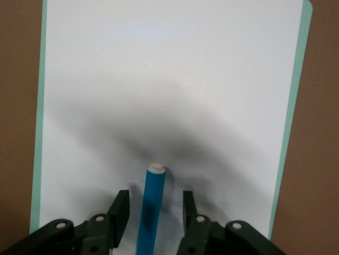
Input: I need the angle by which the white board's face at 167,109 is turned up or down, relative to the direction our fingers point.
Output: up by 2°
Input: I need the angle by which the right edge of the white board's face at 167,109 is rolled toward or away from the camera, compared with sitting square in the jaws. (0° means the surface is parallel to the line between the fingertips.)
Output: toward the camera by 2°
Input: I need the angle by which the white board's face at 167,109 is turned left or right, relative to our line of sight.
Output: left by 3°
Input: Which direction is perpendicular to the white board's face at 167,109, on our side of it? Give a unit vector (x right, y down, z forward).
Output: (-0.04, 0.08, -1.00)
